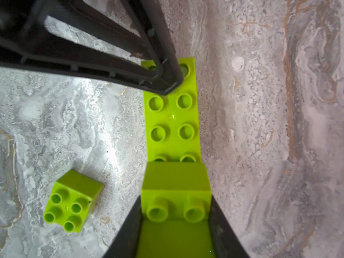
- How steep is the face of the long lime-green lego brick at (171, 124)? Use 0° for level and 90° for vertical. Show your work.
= Normal (right, down, forward): (-0.04, 0.19, -0.98)
Up: (-0.03, 0.26, -0.97)
Result: 4°
